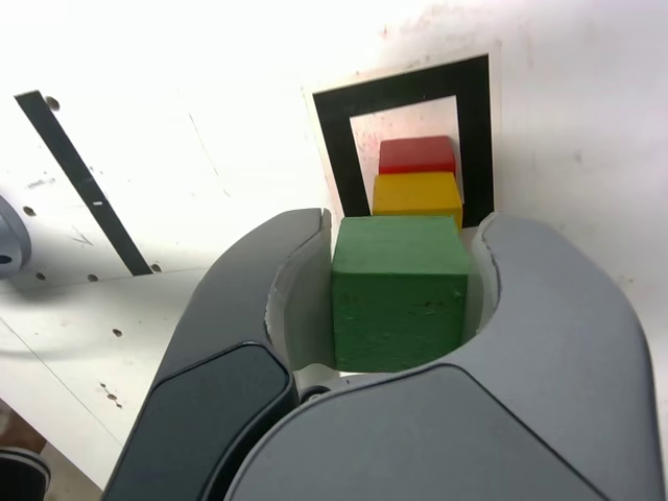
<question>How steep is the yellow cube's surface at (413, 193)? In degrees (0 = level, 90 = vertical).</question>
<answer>90°.</answer>
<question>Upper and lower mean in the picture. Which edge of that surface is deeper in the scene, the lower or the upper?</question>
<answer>Upper.</answer>
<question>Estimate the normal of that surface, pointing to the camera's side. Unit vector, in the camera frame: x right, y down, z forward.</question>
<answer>x=-0.12, y=-0.81, z=-0.57</answer>
